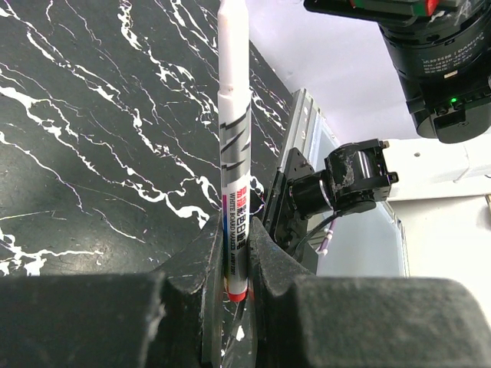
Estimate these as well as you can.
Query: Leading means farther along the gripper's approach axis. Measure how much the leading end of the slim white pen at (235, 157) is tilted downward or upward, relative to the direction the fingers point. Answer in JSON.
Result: {"direction": "up", "degrees": 72}
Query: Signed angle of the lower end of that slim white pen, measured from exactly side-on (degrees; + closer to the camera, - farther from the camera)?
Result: -33
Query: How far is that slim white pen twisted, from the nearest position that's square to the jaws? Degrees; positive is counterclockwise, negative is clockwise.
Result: 0
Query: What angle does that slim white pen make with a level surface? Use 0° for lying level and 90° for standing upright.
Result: 36 degrees
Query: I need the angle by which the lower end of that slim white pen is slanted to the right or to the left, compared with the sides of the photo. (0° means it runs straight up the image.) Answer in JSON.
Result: {"direction": "none", "degrees": 0}
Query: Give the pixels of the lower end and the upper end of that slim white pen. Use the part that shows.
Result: (236, 301) and (234, 0)
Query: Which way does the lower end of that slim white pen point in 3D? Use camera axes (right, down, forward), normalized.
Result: [-0.01, 0.86, 0.52]
